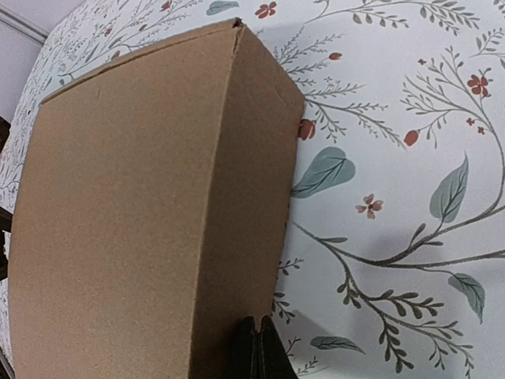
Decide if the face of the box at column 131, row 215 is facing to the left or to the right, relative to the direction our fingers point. left
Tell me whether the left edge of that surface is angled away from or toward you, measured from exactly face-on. away
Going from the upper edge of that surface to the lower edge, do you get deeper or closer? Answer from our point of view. closer
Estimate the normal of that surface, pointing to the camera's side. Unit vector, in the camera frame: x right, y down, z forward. (-0.37, -0.22, -0.90)
